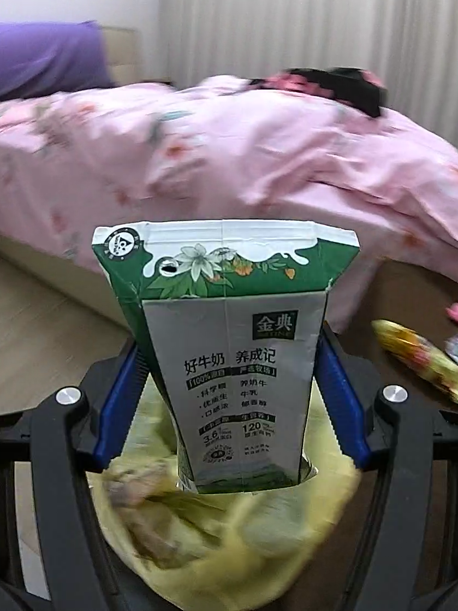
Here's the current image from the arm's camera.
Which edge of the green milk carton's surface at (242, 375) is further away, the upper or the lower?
the lower edge
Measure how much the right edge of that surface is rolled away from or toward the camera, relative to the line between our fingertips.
2° away from the camera
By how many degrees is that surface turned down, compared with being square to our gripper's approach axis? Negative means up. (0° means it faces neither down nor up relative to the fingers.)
7
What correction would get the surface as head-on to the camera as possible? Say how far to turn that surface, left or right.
turn it 6° left
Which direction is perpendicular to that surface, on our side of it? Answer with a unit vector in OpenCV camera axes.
x=0.04, y=0.52, z=-0.85
